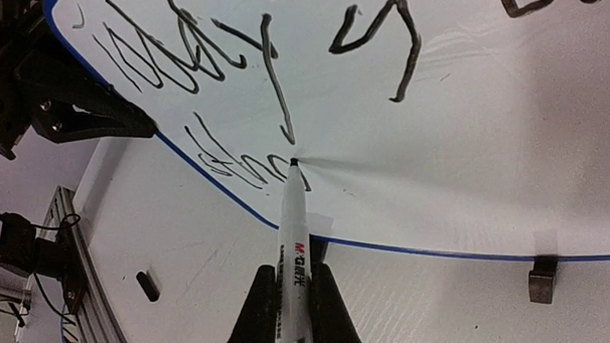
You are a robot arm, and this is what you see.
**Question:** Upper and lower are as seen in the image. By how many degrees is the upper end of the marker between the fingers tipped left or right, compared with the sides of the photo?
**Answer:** 0°

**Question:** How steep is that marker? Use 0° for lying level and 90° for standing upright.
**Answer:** 24°

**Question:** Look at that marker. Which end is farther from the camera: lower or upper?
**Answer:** upper

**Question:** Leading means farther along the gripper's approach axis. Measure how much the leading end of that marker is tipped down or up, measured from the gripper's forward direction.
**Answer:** 1° down

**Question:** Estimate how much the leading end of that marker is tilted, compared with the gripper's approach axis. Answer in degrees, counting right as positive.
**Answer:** 0

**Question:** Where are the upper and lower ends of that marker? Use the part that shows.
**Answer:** [294, 159] and [293, 342]

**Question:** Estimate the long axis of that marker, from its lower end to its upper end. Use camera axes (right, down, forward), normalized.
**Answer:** [-0.02, -0.59, 0.81]

